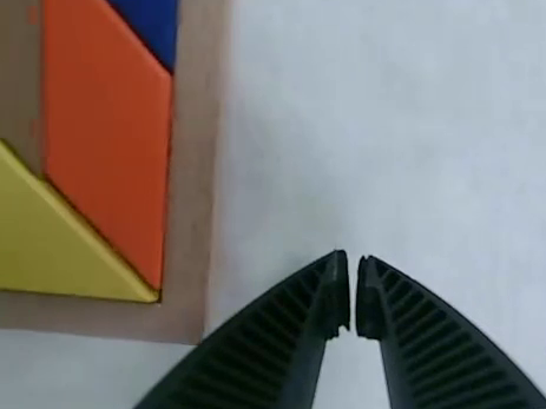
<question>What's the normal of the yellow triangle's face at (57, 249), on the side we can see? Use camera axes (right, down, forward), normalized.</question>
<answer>x=-0.15, y=0.23, z=-0.96</answer>
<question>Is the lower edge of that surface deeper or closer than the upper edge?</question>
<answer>deeper</answer>
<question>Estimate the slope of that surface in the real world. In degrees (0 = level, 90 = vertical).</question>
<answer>2 degrees</answer>
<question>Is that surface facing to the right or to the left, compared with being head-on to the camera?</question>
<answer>to the left</answer>
